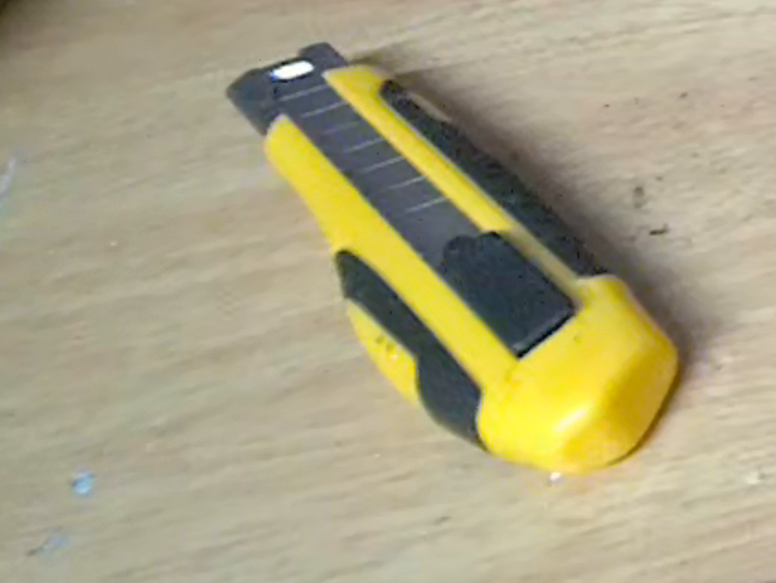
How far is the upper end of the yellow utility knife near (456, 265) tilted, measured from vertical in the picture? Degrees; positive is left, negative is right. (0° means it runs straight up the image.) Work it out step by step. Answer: Ends: upper (287, 49); lower (613, 466)
Result: 38
